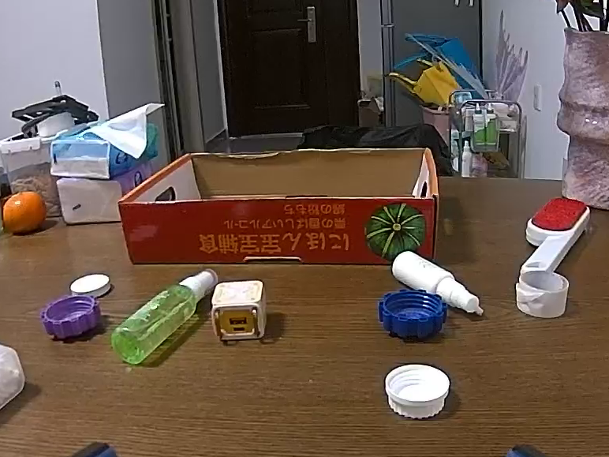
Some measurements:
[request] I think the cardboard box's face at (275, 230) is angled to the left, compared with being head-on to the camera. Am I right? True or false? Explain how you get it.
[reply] Normal (right, down, forward): x=-0.16, y=0.38, z=-0.91
Result: True
